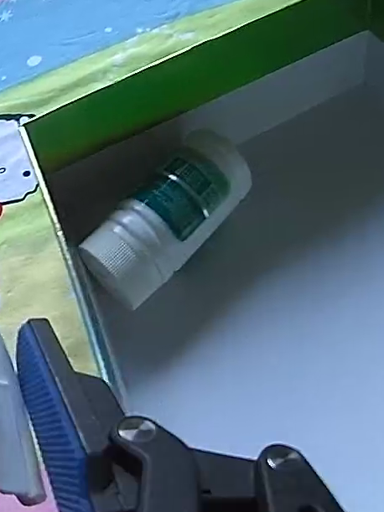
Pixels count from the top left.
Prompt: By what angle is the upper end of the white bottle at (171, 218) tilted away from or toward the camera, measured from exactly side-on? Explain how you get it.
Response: Ends: upper (236, 150); lower (102, 284)
Axis, lower to upper (right, down, forward): x=0.69, y=-0.66, z=0.30
Result: away from the camera by 19 degrees

